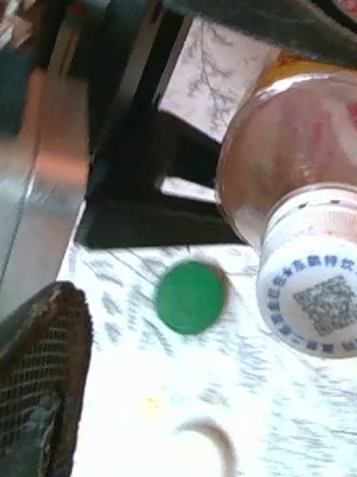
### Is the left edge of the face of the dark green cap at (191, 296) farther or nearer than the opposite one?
farther

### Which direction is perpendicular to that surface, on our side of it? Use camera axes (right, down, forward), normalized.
[-0.21, -0.22, -0.95]

